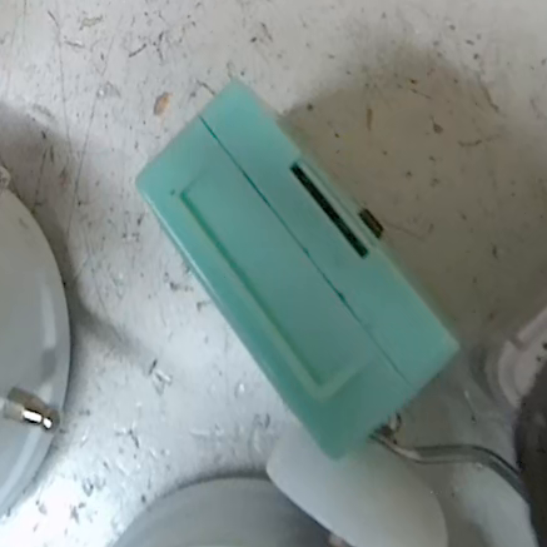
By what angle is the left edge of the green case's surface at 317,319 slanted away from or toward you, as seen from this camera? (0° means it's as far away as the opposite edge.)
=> Away from me by 4 deg.
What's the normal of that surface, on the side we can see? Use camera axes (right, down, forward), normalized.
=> (-0.11, 0.11, -0.99)
